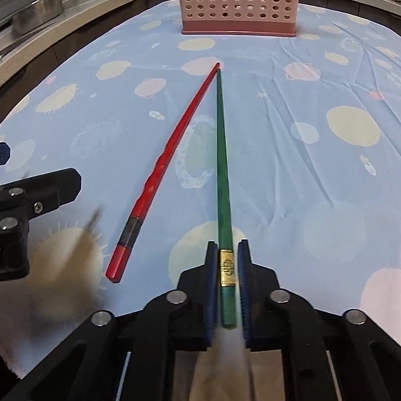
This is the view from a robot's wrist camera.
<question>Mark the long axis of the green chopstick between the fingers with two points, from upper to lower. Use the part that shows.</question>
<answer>(218, 68) and (230, 328)</answer>
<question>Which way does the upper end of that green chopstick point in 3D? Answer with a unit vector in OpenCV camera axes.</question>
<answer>[0.02, -0.83, 0.55]</answer>
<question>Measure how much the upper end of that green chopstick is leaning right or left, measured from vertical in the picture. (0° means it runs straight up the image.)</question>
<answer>3 deg left</answer>
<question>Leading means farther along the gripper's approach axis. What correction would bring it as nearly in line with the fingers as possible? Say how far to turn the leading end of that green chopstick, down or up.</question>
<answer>turn it 39 deg down</answer>
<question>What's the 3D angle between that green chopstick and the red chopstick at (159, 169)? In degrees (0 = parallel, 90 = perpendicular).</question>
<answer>15 deg</answer>
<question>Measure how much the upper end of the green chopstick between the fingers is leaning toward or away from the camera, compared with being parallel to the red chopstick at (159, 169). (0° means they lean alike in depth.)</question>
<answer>3 deg away</answer>
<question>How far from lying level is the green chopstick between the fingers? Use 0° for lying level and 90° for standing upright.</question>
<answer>1 deg</answer>
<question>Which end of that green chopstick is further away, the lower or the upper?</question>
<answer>upper</answer>
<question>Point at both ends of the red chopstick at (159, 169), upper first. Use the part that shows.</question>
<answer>(219, 63) and (111, 281)</answer>
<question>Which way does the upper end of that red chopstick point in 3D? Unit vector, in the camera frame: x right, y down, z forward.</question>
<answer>[0.28, -0.82, 0.50]</answer>
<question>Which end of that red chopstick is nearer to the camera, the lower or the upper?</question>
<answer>lower</answer>
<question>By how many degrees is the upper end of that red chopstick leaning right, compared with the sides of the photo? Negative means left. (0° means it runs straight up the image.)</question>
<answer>26</answer>
